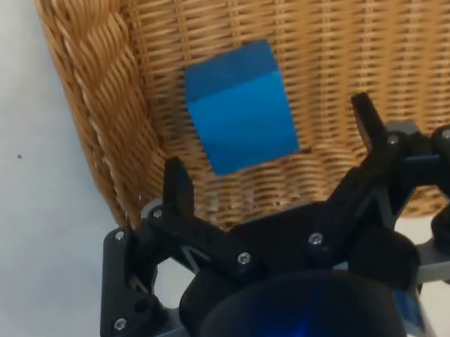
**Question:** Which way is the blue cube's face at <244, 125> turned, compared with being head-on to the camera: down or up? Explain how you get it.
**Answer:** Normal (right, down, forward): (0.07, 0.51, -0.85)
Result: Down.

